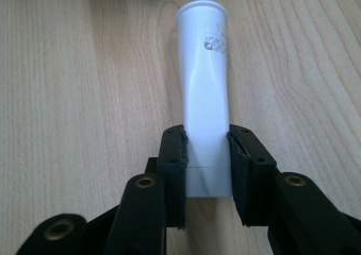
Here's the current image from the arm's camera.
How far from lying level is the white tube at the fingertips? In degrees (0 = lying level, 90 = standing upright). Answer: 3 degrees.
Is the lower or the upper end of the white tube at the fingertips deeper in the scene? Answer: The upper end.
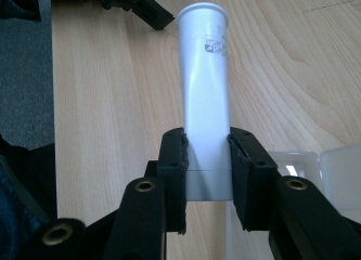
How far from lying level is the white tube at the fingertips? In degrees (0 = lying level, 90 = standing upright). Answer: 20 degrees.
